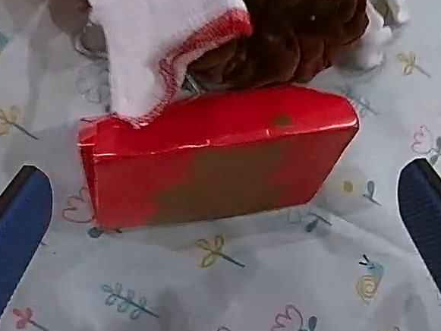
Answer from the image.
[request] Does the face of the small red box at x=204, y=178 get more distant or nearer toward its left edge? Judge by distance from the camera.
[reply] Nearer
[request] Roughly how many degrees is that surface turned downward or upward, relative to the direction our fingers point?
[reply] 23 degrees downward
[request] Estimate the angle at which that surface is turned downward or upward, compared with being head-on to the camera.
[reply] 56 degrees downward
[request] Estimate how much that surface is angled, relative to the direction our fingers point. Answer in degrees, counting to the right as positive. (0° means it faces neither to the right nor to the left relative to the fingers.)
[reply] 14
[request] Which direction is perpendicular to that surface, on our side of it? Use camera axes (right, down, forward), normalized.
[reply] x=0.22, y=0.80, z=-0.56
